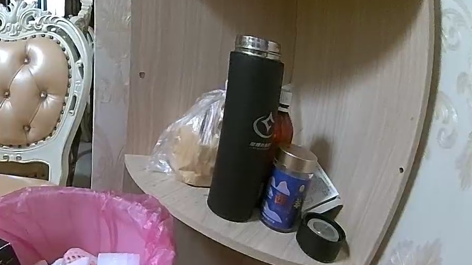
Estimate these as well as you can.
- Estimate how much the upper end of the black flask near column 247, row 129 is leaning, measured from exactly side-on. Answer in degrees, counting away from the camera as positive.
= -16
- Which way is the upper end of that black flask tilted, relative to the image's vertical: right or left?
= right
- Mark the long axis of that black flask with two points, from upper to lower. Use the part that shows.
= column 257, row 37 and column 228, row 220
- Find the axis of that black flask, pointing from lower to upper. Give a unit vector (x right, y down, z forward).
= (0.18, -0.94, -0.27)
